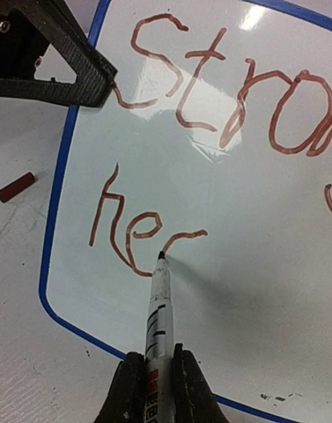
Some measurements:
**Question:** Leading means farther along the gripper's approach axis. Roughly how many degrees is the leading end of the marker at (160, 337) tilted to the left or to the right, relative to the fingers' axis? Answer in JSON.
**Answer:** {"direction": "right", "degrees": 1}

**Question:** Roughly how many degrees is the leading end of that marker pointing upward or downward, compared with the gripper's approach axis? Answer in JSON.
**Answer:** {"direction": "down", "degrees": 4}

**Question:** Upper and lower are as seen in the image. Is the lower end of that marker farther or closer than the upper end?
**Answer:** Closer

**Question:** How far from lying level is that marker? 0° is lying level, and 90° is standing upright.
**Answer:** 29°

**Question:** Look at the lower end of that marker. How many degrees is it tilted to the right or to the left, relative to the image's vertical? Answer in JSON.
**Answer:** {"direction": "left", "degrees": 1}

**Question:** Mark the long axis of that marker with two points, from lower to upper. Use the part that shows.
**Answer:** (158, 422) and (161, 251)

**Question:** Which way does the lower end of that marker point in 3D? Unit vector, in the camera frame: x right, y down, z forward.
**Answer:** (0.00, 0.38, -0.92)

